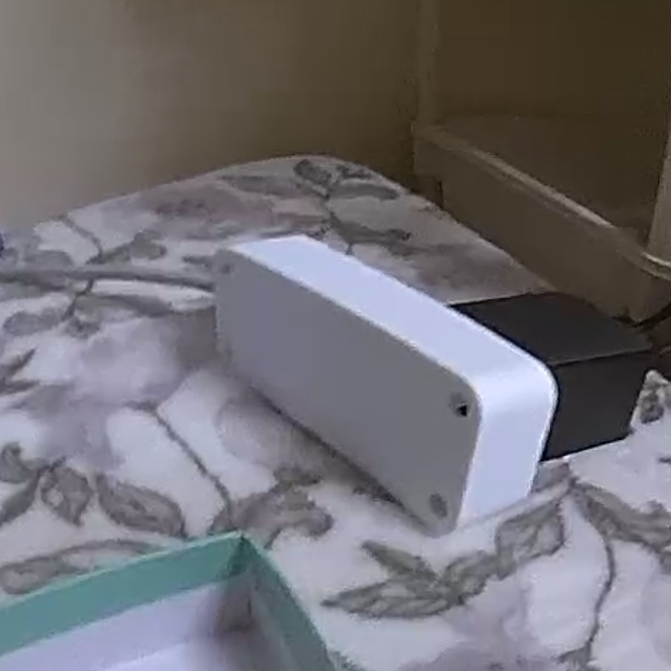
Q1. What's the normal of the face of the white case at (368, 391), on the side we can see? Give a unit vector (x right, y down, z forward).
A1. [-0.78, 0.19, -0.59]

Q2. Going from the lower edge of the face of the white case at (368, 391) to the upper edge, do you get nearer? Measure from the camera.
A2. Yes.

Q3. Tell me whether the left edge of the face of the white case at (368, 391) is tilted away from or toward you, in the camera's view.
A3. Away.

